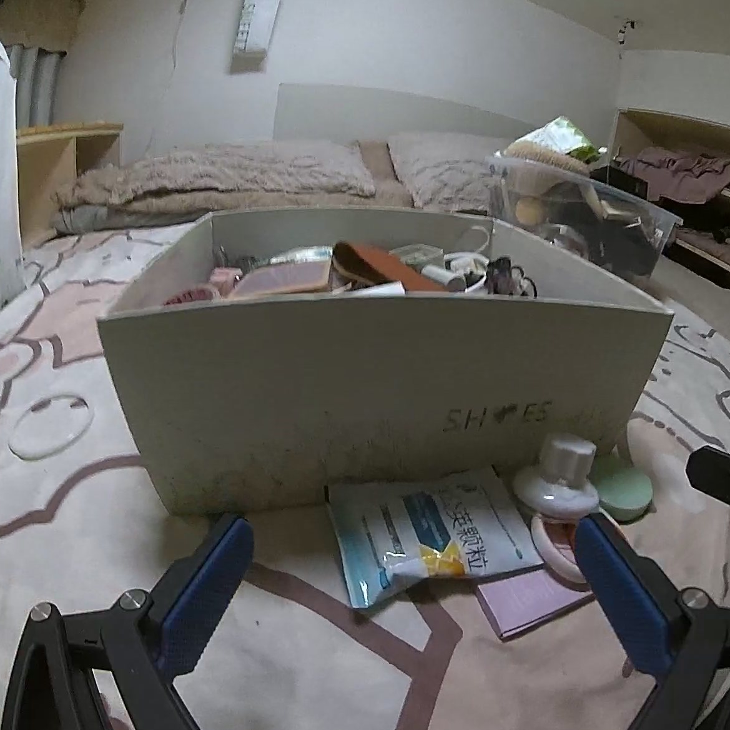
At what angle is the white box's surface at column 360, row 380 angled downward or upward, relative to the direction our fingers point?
22 deg down.
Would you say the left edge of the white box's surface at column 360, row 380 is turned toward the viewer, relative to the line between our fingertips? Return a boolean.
True
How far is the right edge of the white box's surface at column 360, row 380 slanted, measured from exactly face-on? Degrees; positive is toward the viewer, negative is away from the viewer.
-12
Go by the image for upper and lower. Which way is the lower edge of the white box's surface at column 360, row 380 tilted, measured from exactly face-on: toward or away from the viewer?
Away.
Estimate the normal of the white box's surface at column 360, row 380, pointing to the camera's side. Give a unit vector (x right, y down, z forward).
[0.19, 0.50, -0.85]
